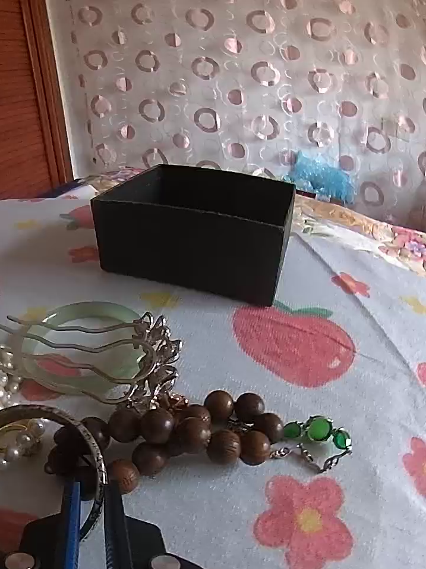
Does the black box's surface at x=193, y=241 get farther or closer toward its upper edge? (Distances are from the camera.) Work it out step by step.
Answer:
Normal (right, down, forward): (-0.28, 0.46, -0.84)
Result: Closer
